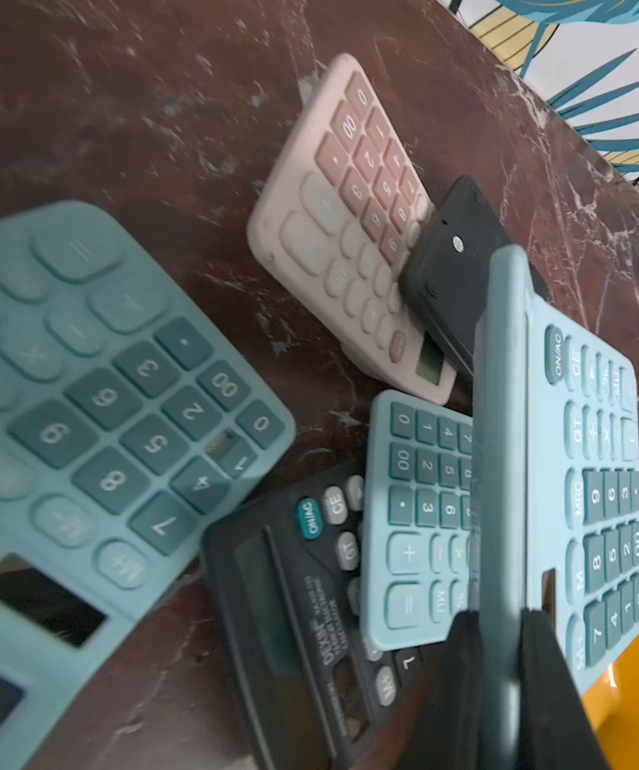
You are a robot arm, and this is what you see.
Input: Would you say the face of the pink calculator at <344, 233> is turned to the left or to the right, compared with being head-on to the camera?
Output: right
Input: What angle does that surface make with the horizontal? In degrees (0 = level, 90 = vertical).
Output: 22°
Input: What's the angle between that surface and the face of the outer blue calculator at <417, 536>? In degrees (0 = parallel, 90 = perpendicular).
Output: 24°
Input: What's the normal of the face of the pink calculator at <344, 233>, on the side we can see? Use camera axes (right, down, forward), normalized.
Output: (0.73, 0.01, -0.69)
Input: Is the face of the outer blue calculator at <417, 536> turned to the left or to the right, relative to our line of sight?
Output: right
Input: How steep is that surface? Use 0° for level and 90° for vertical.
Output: 6°
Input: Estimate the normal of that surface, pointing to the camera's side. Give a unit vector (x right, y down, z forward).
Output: (0.46, -0.27, -0.84)
